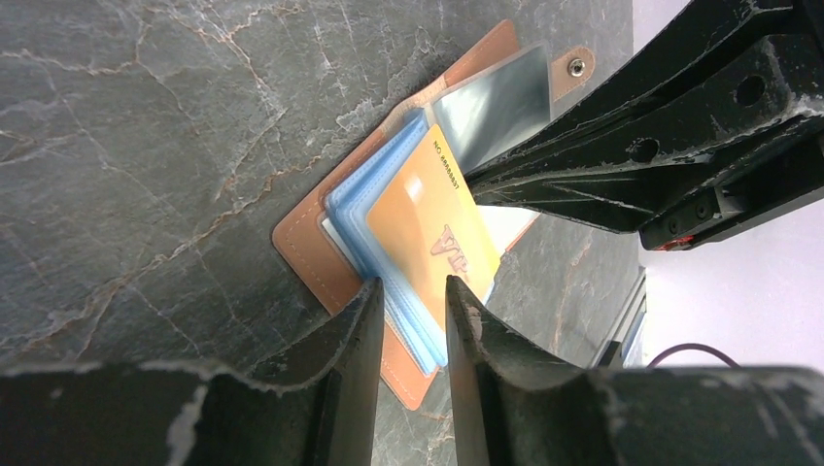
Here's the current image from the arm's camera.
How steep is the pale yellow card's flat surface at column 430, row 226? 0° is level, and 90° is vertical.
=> 2°
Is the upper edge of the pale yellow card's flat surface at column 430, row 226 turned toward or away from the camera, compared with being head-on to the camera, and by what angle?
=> Toward the camera by 4°
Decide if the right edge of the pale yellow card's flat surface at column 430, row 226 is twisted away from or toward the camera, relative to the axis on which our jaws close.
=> Away from the camera
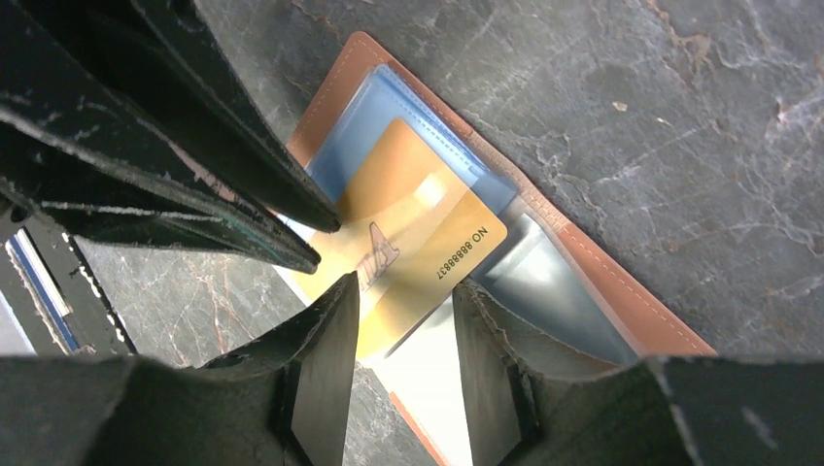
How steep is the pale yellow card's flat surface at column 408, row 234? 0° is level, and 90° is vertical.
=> 2°
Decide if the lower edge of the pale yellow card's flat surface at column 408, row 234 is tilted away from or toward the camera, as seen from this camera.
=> Away from the camera
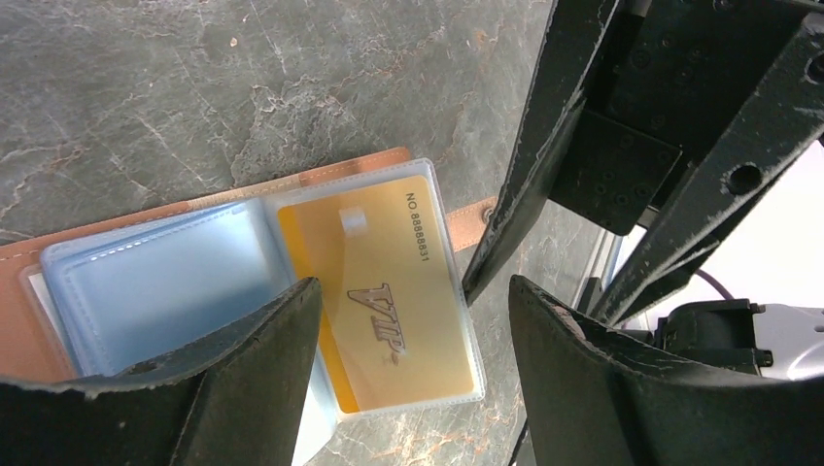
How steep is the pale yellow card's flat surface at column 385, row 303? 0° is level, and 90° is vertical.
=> 59°
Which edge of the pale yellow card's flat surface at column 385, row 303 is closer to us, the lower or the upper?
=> The upper edge
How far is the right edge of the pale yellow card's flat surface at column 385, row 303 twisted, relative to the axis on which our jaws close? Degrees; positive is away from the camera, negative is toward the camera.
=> -5
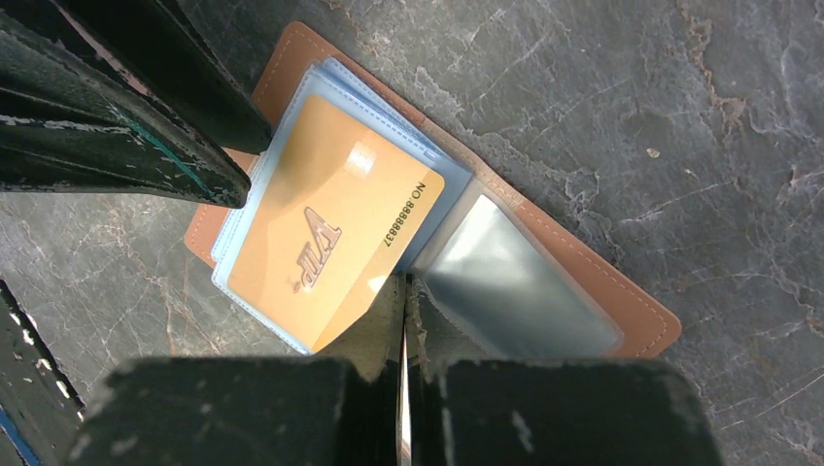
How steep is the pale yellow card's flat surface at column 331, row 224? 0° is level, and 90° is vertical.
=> 1°
